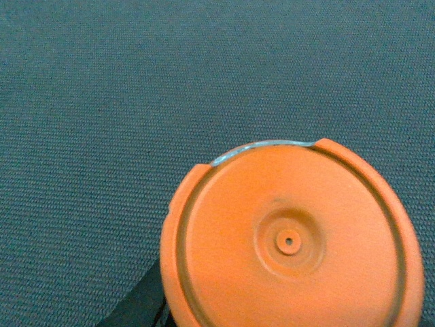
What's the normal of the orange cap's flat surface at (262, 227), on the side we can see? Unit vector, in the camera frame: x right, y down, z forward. [-0.04, -0.31, -0.95]
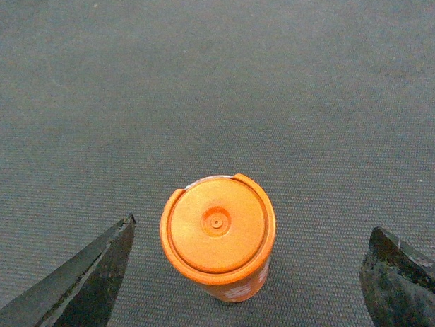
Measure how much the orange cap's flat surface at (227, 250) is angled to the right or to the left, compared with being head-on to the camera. 3 degrees left
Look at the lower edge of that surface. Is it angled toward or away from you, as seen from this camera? Toward
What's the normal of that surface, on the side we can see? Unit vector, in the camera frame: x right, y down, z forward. [-0.09, -0.51, -0.86]
